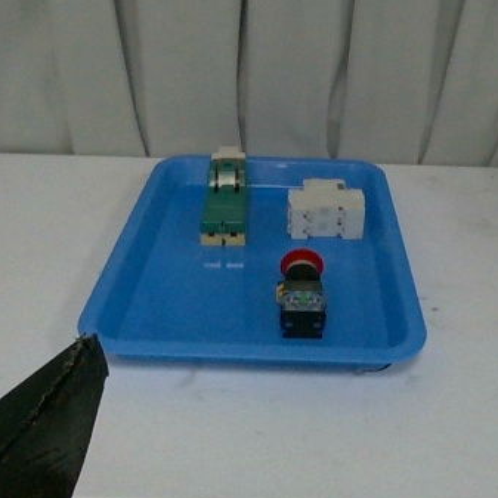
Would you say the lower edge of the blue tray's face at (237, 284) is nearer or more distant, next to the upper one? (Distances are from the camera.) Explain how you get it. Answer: Normal (right, down, forward): (-0.02, -0.83, -0.56)
Result: Nearer
